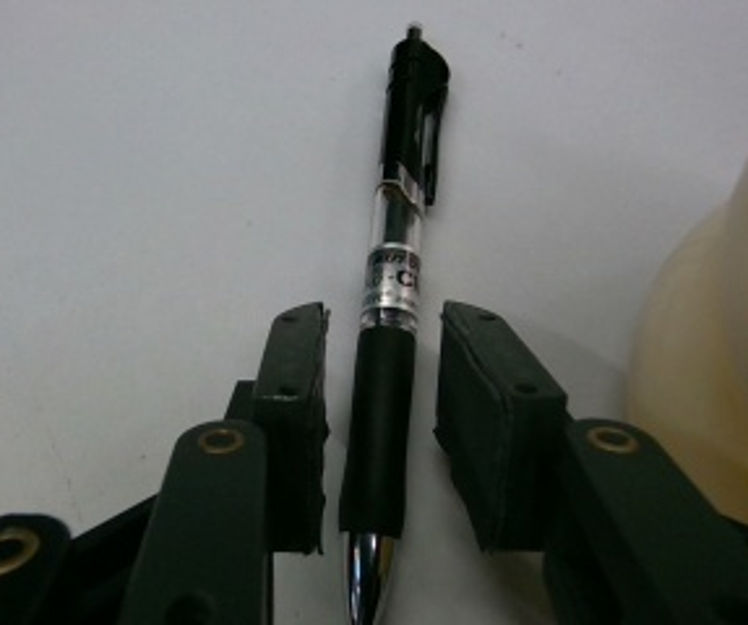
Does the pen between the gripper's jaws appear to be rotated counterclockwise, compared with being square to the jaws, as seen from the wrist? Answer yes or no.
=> No
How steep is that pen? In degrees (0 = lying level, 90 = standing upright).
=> 1 deg
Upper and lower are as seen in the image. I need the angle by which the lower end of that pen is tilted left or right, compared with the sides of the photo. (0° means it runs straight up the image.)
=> 6 deg left
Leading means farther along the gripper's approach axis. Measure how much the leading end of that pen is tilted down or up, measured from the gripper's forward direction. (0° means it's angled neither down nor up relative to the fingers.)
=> 46 deg up
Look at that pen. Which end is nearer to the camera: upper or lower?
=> Lower
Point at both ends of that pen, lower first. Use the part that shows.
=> (356, 624) and (421, 24)
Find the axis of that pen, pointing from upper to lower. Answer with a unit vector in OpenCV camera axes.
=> x=-0.11, y=0.89, z=-0.44
